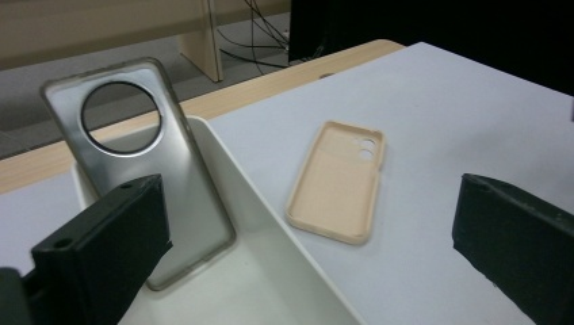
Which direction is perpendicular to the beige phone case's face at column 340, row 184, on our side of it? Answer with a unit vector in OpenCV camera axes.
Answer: x=0.03, y=-0.73, z=-0.69
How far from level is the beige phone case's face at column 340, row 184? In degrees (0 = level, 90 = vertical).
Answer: 1 degree.
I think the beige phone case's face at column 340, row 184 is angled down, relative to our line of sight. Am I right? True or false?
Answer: False.
